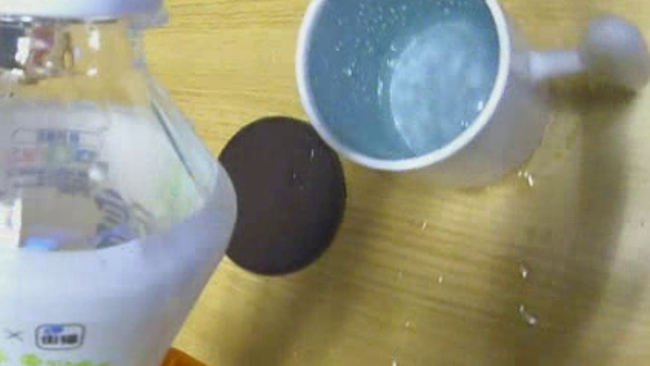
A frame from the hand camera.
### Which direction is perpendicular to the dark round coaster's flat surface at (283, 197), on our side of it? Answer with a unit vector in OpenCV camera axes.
x=-0.45, y=-0.03, z=-0.89

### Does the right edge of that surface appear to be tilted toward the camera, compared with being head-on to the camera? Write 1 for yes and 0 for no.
1

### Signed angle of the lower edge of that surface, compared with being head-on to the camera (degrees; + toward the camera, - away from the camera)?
1

